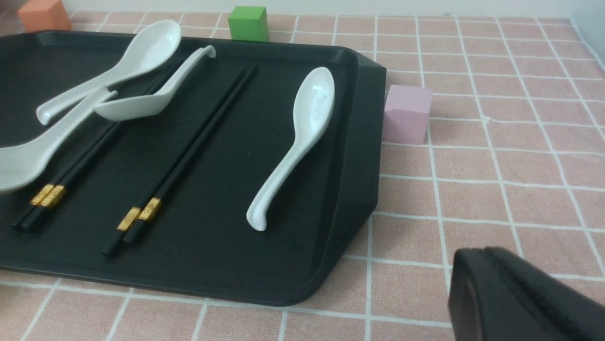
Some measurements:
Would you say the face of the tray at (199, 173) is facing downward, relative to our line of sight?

no

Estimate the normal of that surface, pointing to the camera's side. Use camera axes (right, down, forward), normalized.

(-0.02, -0.73, -0.69)

